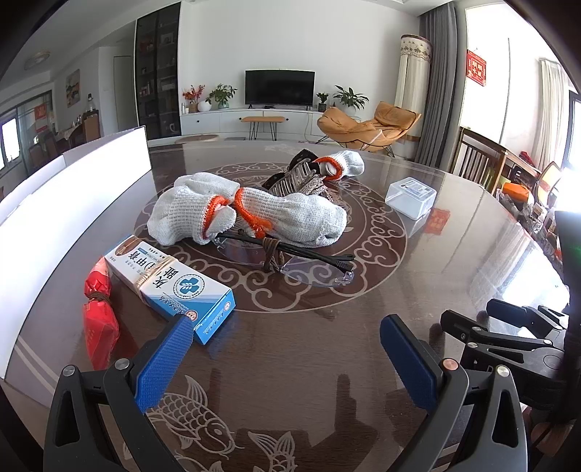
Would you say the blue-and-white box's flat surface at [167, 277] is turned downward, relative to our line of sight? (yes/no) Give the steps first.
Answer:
Normal (right, down, forward): x=0.04, y=-0.80, z=-0.59
Result: No
